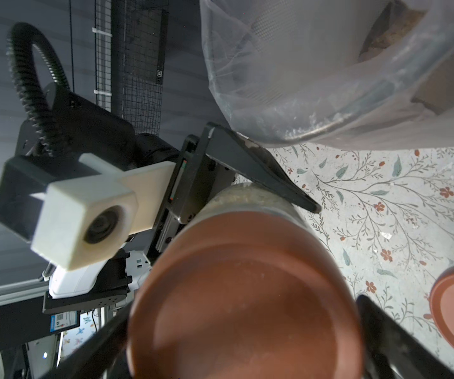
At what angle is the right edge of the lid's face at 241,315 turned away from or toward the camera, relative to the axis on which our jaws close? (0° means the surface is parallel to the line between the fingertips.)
toward by 1°
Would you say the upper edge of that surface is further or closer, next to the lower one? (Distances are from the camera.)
closer
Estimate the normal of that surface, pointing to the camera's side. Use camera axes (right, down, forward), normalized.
(-0.16, 0.16, -0.97)
